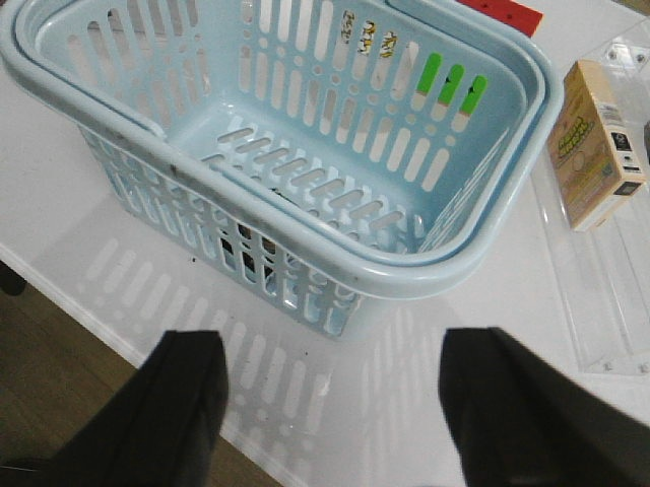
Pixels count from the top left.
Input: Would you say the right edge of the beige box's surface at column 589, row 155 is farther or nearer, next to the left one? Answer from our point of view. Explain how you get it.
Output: Normal (right, down, forward): x=-0.99, y=-0.08, z=-0.11
Result: Nearer
